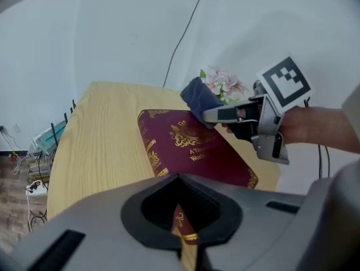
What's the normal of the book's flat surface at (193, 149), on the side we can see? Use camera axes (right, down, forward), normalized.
(0.29, -0.70, -0.65)
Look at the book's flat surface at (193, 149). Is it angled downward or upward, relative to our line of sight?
up
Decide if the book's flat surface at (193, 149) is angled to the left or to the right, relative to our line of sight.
right
